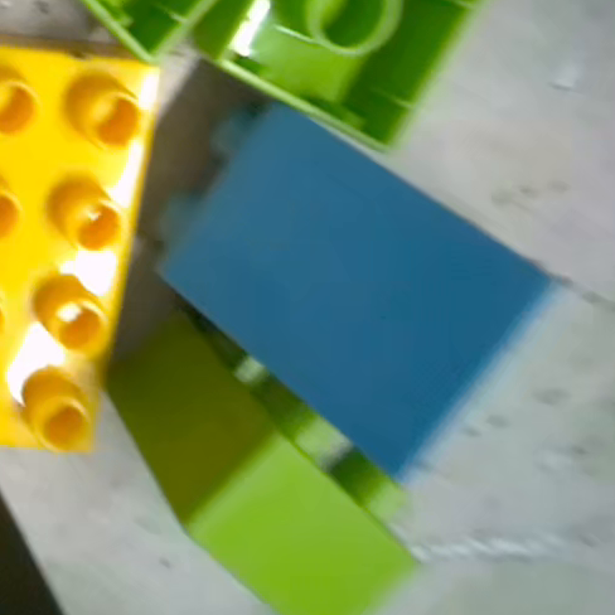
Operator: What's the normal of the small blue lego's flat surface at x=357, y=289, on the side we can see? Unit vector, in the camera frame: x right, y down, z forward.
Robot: x=-0.14, y=0.10, z=-0.99
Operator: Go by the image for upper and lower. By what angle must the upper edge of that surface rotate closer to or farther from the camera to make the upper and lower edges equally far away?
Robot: Turn it farther from the camera by 4°
